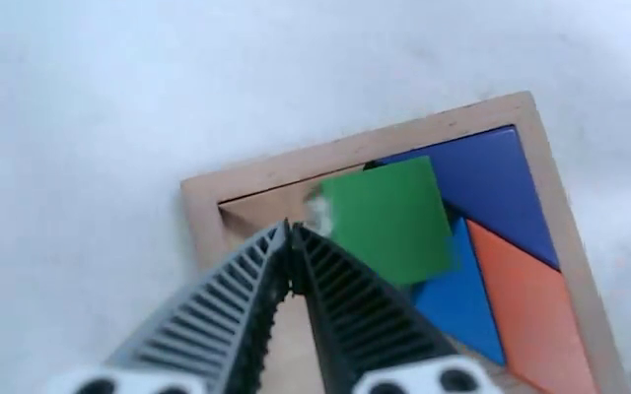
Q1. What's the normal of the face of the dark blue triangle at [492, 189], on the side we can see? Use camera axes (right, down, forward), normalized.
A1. [0.04, -0.05, -1.00]

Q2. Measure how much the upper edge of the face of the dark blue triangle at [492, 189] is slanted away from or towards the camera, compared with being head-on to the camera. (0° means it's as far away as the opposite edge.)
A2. 5 deg away from the camera

